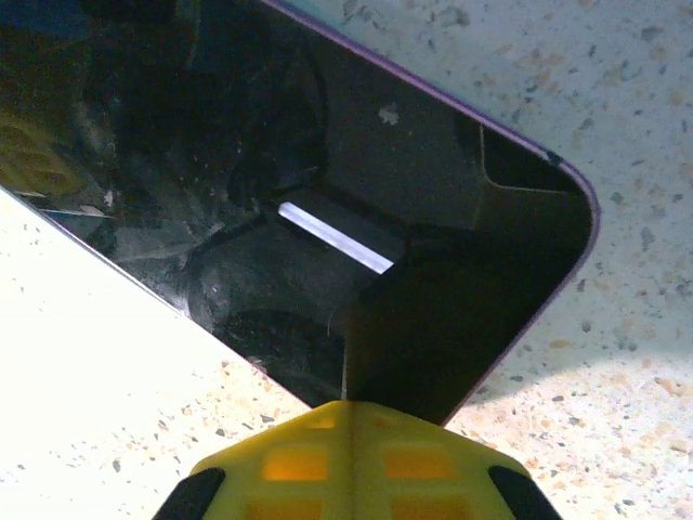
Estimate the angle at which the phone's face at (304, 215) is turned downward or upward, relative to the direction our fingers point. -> 11° upward
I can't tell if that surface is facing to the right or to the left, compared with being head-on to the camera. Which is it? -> To the left
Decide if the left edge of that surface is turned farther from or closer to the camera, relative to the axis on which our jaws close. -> Farther from the camera
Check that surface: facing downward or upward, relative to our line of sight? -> Downward
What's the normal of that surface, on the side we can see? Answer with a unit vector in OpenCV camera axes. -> (-0.27, 0.24, -0.93)
